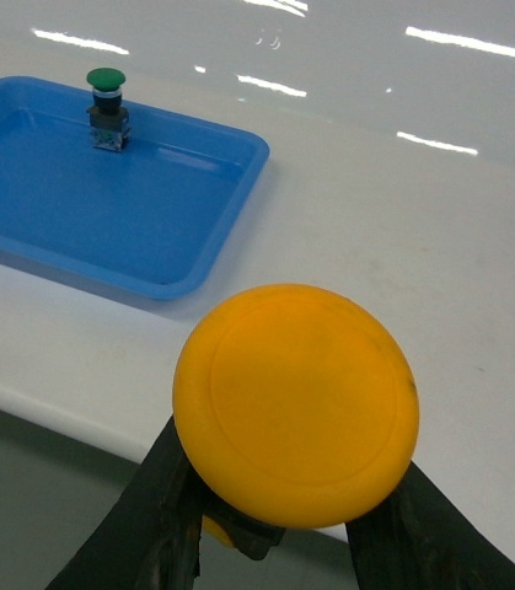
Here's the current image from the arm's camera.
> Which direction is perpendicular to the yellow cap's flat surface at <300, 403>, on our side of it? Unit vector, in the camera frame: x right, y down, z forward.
[0.11, -0.48, -0.87]
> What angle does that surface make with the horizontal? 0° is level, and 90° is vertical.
14 degrees.
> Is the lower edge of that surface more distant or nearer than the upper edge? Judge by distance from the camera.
Nearer.
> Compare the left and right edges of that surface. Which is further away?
The right edge.
